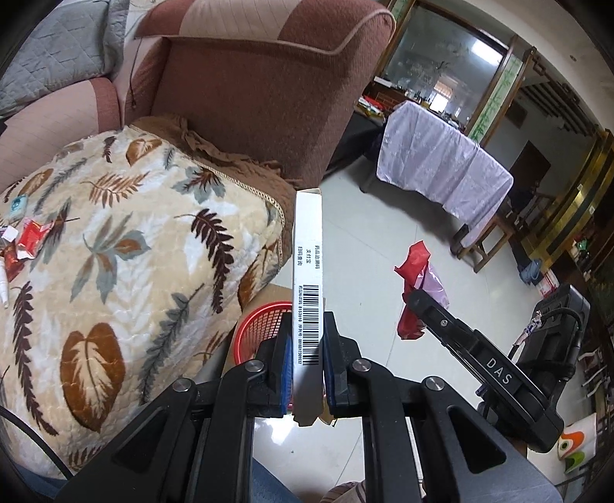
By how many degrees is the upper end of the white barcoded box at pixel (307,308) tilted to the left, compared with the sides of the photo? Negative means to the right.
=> 0
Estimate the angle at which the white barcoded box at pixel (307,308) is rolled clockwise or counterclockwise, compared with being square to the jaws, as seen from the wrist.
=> 0 deg
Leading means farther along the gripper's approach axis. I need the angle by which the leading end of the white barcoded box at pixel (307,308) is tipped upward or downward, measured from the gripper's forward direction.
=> 58 deg up
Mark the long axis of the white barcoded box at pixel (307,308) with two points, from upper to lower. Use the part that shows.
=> (308,188) and (306,426)
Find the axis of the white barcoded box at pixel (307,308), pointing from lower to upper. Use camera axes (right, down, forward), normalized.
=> [0.01, -0.95, 0.32]
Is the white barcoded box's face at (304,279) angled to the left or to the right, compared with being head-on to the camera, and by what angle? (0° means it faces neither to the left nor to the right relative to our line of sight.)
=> 7 deg right
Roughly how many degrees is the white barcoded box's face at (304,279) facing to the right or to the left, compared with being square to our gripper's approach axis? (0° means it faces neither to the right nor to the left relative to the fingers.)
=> 8 deg right
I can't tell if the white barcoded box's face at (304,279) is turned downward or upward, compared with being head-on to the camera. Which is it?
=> up
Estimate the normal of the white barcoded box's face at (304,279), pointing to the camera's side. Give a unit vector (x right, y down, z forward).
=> [0.13, -0.33, -0.94]
